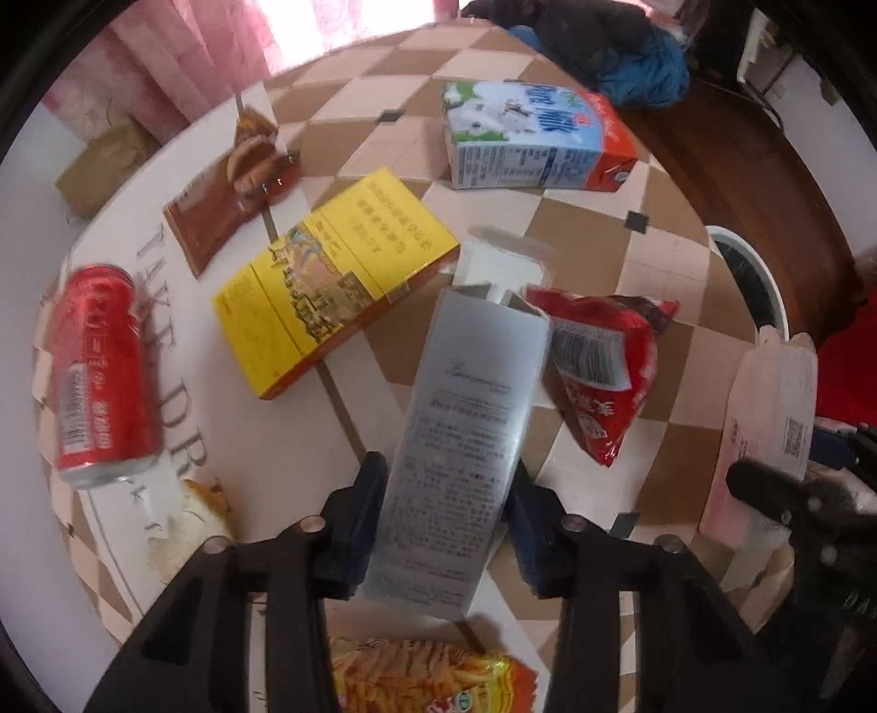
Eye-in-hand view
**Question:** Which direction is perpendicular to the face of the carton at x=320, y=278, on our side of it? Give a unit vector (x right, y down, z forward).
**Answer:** x=-0.02, y=-0.15, z=-0.99

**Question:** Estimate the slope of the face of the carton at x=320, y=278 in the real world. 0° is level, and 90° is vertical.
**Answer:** 0°

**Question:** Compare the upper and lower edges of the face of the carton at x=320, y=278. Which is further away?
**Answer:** the upper edge

